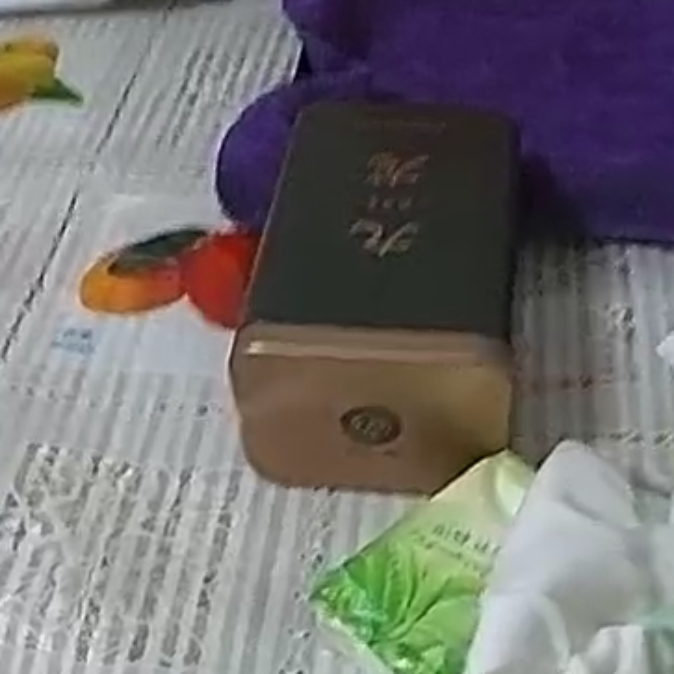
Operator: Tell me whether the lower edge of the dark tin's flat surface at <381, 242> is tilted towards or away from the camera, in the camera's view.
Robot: Towards the camera.
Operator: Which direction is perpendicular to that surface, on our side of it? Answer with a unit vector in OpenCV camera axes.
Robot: x=-0.06, y=-0.68, z=-0.73
